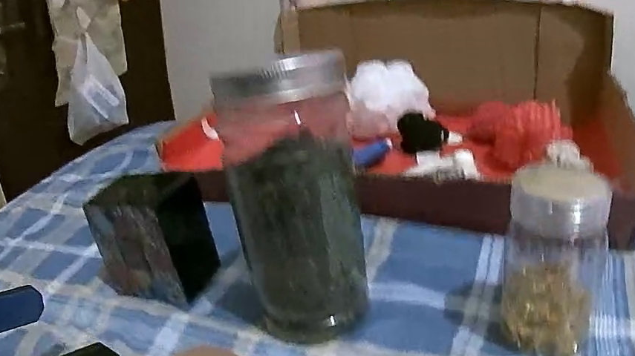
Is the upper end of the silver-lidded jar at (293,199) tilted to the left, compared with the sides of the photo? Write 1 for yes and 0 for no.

1

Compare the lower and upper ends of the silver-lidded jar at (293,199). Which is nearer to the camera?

upper

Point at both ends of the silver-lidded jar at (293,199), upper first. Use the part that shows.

(272,58) and (324,340)

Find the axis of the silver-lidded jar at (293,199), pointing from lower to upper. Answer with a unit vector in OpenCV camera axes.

[-0.15, -0.92, -0.36]

